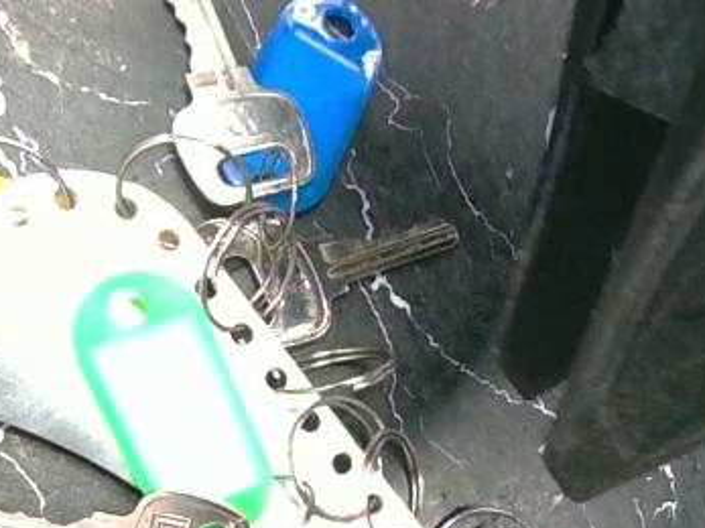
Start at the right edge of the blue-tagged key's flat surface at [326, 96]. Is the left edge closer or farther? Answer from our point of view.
closer
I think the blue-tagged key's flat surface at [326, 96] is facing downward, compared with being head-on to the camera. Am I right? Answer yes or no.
no
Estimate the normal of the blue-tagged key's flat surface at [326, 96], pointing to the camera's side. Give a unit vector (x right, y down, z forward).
[0.18, -0.16, -0.97]
